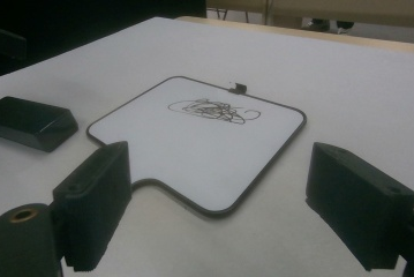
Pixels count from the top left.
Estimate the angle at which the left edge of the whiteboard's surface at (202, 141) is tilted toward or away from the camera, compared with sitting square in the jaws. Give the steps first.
Normal (right, down, forward): x=-0.08, y=-0.76, z=-0.65
Line between the fingertips: x=1.00, y=0.01, z=0.05
Result: 7 deg away
